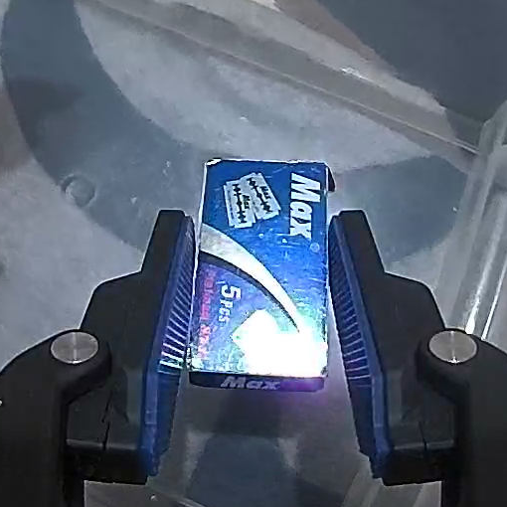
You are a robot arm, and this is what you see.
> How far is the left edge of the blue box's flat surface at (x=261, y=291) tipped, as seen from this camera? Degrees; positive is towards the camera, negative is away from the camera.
2
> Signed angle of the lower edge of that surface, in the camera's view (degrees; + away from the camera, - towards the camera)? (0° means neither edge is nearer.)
-16
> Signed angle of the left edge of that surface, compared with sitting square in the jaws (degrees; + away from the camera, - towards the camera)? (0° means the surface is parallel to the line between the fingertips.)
-1
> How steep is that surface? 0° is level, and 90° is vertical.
3°
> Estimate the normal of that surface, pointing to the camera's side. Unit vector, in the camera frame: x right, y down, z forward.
x=0.02, y=-0.33, z=-0.94
